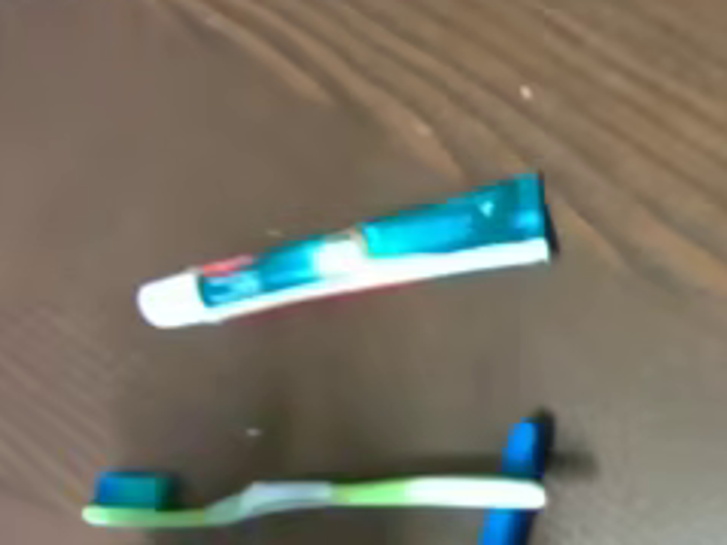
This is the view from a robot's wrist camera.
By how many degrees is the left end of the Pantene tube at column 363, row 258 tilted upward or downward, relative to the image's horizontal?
14° downward
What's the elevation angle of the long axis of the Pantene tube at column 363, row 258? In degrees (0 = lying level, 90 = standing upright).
1°
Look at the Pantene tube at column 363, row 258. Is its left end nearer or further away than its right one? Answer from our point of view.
further away
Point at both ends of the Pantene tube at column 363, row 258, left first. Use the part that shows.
column 142, row 314 and column 550, row 211
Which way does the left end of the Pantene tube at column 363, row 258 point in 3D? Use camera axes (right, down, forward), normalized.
(-0.82, 0.25, 0.51)
